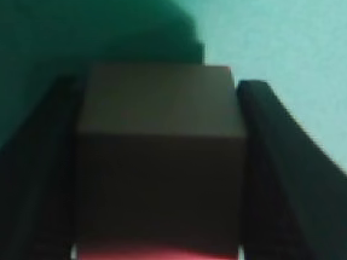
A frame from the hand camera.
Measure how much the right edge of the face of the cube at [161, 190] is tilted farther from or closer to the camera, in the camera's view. Farther from the camera by 1 degree.
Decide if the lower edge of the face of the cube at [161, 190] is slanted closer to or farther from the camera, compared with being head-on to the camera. Farther from the camera.
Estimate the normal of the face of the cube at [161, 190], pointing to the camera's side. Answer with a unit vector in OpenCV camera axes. x=0.03, y=0.46, z=-0.89
